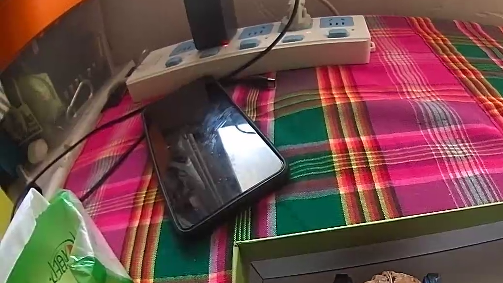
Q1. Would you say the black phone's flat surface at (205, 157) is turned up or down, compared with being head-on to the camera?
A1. up

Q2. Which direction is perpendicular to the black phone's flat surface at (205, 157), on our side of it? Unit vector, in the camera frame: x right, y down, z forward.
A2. (-0.25, -0.73, -0.64)

